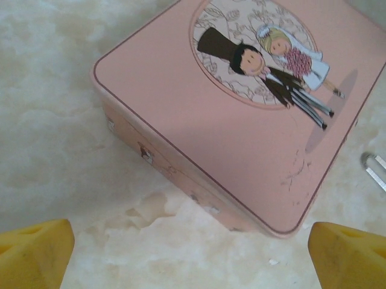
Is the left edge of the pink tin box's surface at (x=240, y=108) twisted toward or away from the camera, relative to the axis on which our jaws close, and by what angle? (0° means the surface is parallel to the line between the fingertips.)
12° toward.
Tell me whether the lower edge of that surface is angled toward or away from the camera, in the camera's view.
Toward.
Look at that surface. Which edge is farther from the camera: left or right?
Right.
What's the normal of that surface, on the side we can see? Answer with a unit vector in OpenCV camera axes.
x=0.21, y=-0.31, z=-0.92
